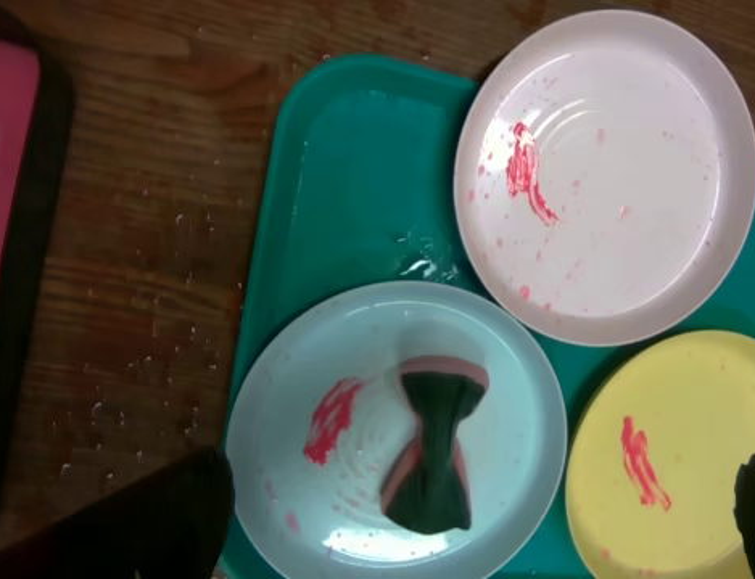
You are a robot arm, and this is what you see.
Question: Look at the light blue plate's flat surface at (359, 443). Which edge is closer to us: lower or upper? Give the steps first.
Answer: Normal (right, down, forward): x=0.02, y=0.09, z=-1.00
Result: the upper edge

